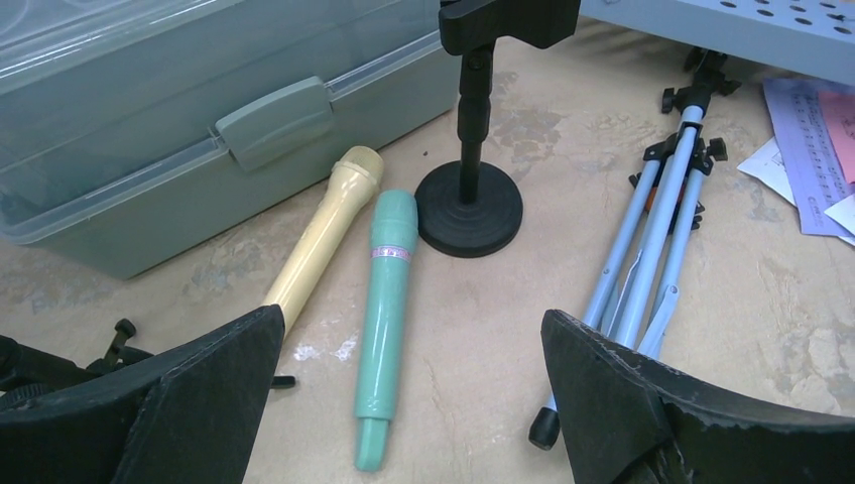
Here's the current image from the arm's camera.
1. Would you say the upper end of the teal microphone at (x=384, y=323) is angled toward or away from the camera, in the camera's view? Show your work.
Ends: upper (x=400, y=190); lower (x=367, y=471)
Axis, lower to upper (right, down, forward): (0.07, -0.90, 0.43)
Result: Away.
